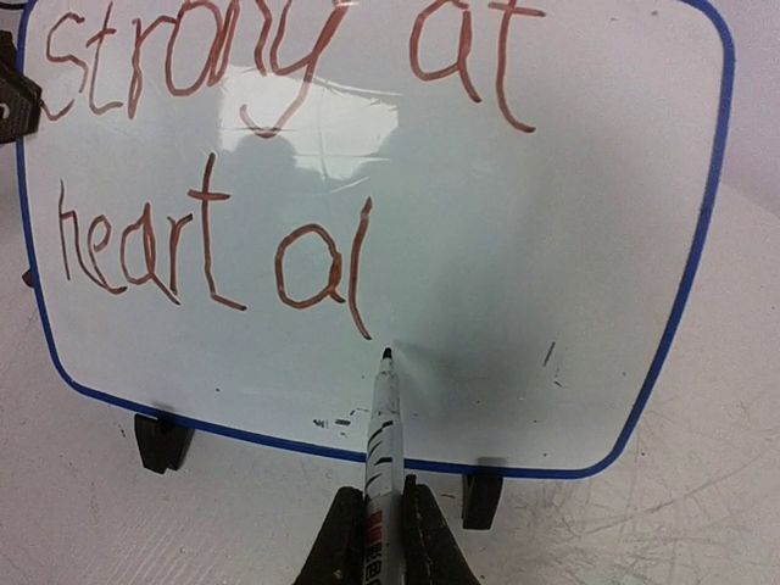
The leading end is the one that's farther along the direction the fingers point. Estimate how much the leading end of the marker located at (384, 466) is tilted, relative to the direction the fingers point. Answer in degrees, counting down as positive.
5

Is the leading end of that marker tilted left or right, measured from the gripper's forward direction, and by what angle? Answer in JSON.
{"direction": "right", "degrees": 1}

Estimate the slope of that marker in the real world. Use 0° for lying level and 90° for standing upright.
32 degrees

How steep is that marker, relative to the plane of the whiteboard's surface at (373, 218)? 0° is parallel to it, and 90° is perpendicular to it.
84 degrees

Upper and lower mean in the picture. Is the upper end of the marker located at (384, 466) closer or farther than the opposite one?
Farther

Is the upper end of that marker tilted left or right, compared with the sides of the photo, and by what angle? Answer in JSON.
{"direction": "right", "degrees": 1}

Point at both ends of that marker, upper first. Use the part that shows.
(385, 349) and (383, 584)

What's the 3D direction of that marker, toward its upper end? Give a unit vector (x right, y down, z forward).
x=-0.01, y=-0.36, z=0.93

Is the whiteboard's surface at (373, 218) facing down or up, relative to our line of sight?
Down

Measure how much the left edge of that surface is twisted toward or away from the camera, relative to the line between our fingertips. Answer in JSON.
{"direction": "away", "degrees": 6}

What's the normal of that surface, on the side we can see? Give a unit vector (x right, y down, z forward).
x=-0.09, y=0.38, z=-0.92

